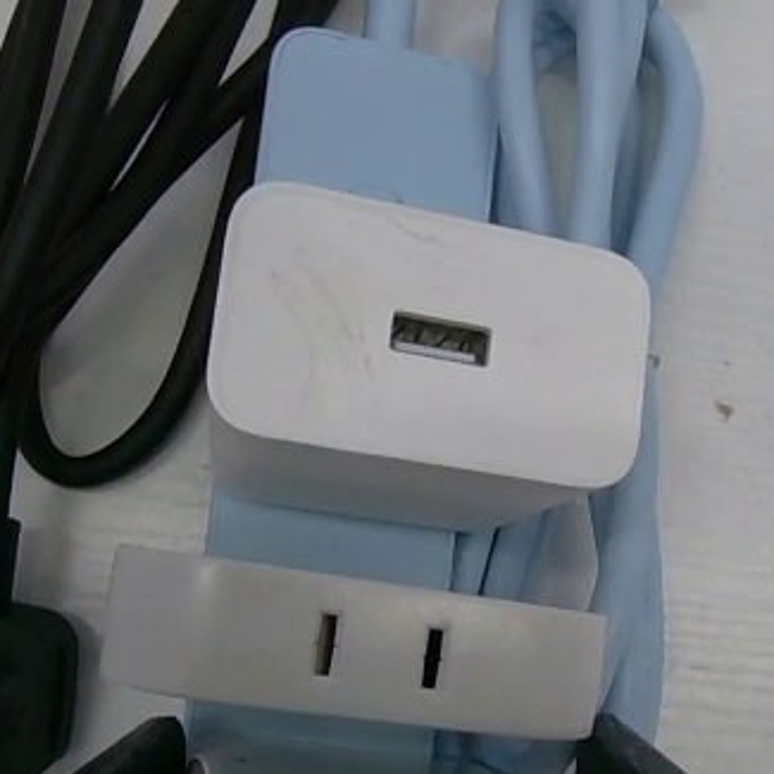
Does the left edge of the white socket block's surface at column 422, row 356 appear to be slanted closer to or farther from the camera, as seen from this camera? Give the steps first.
Normal (right, down, forward): x=0.13, y=-0.23, z=-0.97
Result: closer
